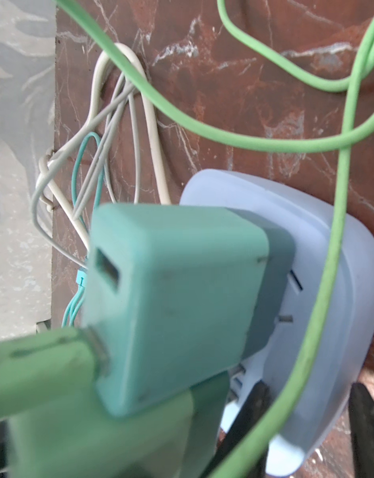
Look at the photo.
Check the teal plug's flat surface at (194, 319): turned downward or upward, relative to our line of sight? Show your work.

Normal (right, down, forward): [0.43, 0.37, -0.82]
Result: Down.

